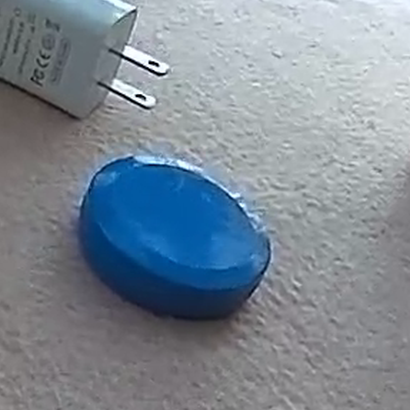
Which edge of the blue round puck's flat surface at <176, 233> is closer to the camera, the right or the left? Left
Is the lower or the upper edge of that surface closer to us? Lower
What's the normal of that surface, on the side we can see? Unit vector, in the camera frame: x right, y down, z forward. (0.36, -0.70, -0.61)
